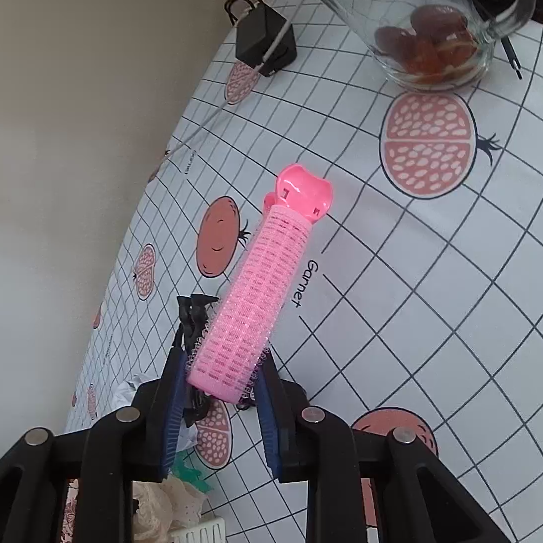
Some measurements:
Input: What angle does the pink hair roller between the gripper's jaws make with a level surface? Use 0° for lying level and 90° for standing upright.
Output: 22°
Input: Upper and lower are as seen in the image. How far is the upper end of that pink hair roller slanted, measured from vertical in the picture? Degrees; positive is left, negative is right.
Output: -23
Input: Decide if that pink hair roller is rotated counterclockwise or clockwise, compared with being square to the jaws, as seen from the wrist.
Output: clockwise
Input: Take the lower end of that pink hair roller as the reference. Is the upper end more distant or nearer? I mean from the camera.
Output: more distant
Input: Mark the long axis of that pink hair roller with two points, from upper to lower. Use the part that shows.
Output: (x=308, y=168) and (x=212, y=395)
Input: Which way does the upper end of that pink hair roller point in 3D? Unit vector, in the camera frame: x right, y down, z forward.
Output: x=0.36, y=-0.86, z=0.37
